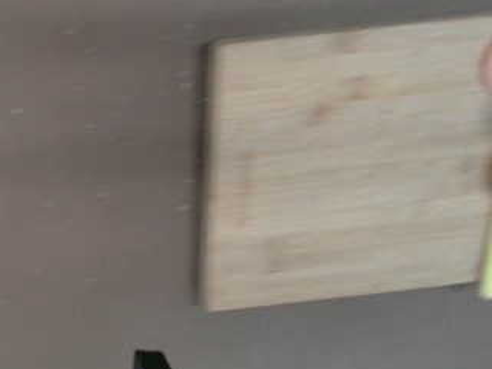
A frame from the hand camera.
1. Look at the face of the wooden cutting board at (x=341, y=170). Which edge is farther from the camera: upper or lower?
Lower
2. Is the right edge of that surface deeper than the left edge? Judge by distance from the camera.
Yep
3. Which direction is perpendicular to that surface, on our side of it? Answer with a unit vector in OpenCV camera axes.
[0.39, 0.42, -0.82]
